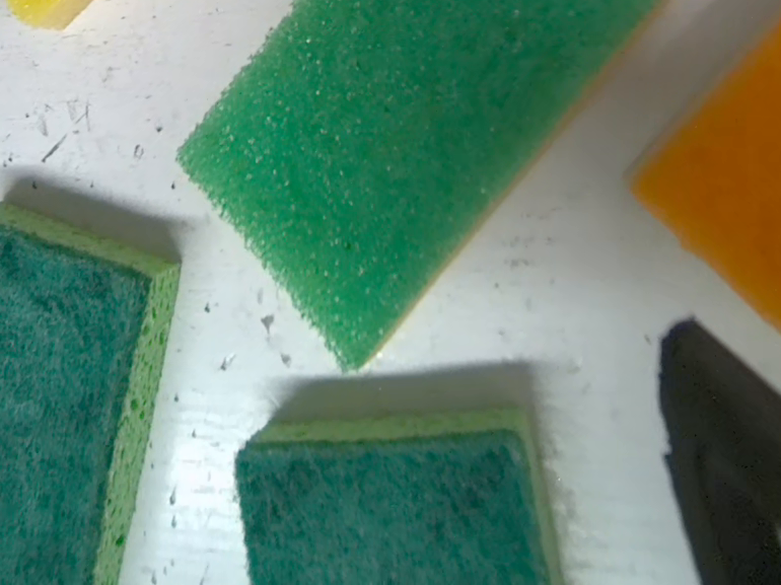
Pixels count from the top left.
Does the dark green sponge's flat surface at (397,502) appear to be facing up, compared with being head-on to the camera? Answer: no
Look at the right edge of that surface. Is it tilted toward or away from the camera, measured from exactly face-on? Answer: toward the camera
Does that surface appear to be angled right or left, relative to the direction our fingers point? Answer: left
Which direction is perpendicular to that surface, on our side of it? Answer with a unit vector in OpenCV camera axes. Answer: (-0.25, 0.21, -0.95)
